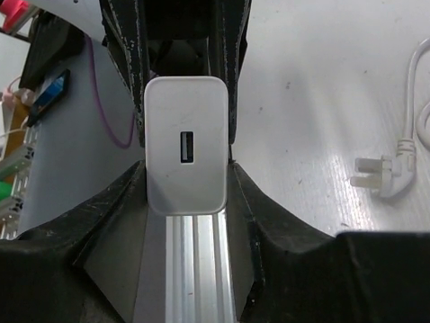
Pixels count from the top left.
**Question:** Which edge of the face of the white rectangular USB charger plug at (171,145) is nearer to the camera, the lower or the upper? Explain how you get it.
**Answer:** Normal (right, down, forward): [0.09, 0.23, -0.97]
Result: upper

